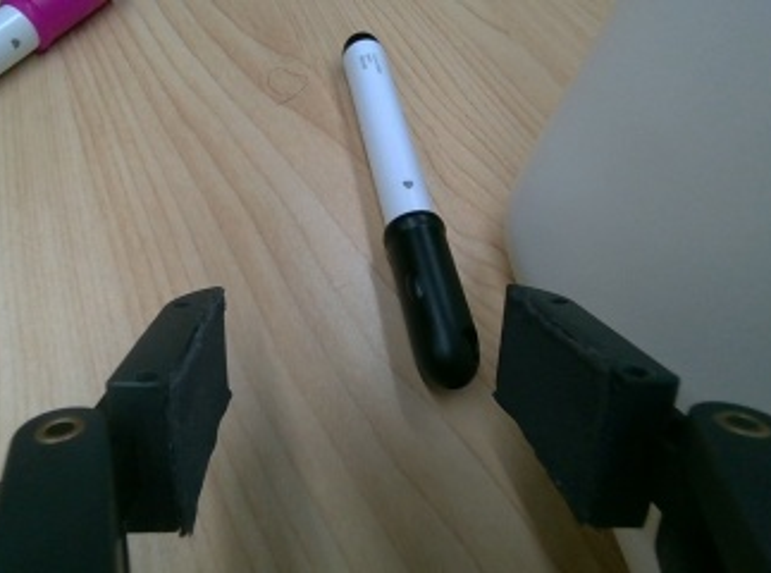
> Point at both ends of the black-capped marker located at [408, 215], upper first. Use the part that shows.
[356, 34] and [457, 387]
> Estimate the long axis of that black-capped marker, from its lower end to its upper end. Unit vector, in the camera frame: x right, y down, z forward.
x=-0.19, y=-0.84, z=0.51
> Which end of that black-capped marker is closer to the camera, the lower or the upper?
Lower
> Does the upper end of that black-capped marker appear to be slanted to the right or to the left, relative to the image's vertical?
Left
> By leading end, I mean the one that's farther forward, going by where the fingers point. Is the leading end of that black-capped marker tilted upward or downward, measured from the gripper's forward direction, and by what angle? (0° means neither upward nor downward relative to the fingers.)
40 deg up
